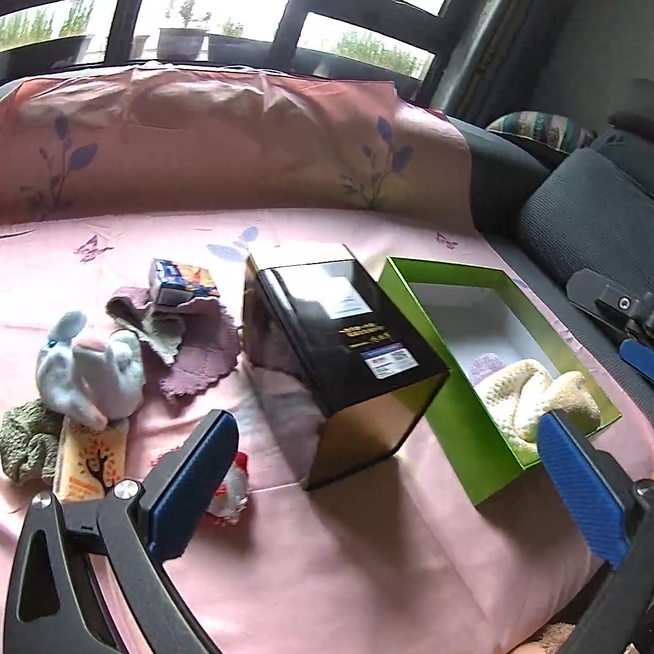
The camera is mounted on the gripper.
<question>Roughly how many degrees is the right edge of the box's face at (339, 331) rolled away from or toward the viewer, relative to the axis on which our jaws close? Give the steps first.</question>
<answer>Normal (right, down, forward): x=0.17, y=-0.71, z=-0.69
Line between the fingertips: x=0.99, y=0.01, z=-0.16
Result: 16 degrees away from the viewer</answer>
